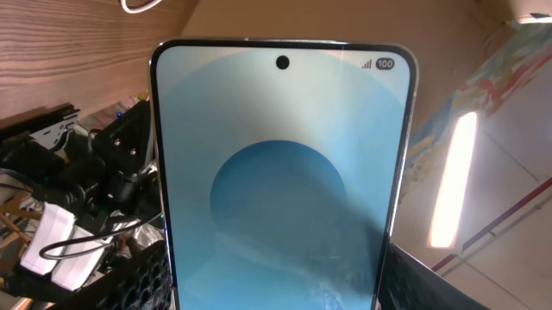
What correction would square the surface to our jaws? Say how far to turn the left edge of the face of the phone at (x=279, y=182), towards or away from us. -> 0°.
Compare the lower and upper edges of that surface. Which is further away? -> Lower.
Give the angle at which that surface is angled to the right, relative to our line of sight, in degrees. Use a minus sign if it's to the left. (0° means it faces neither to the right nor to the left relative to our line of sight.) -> 0
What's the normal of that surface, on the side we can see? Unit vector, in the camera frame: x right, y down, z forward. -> (-0.01, 0.32, -0.95)
